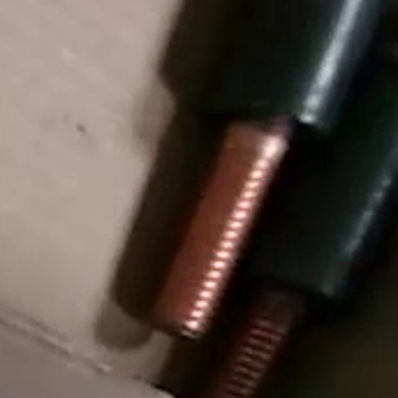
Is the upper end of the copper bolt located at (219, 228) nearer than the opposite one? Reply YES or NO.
NO
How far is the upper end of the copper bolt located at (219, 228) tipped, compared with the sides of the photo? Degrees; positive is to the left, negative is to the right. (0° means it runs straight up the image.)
-23
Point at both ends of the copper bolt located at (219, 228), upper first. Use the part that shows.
(267, 116) and (174, 333)
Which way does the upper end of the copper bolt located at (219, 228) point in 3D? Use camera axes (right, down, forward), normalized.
(0.33, -0.90, 0.28)
